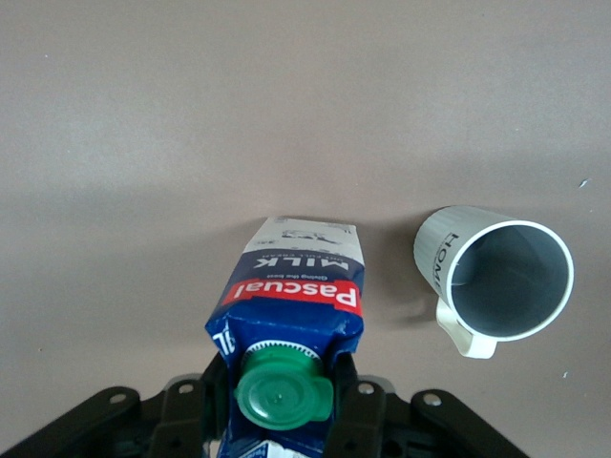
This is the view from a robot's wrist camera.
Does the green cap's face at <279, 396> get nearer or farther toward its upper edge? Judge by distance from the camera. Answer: Nearer.
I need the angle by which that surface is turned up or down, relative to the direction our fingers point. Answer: Down by 5 degrees.
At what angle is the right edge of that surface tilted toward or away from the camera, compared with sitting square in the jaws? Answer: Toward the camera by 3 degrees.
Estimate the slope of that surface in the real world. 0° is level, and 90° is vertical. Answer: 2 degrees.
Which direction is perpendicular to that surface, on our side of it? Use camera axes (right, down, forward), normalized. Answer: (-0.05, 0.17, -0.98)
